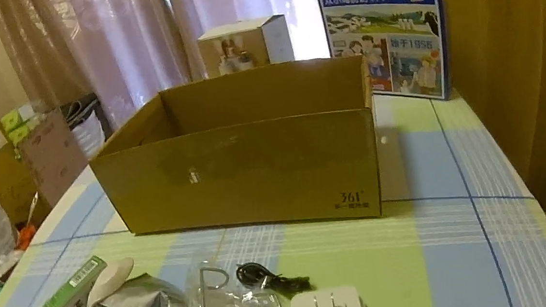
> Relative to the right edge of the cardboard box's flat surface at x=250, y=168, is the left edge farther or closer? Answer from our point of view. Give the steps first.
Normal (right, down, forward): [-0.18, 0.51, -0.84]
Result: Farther
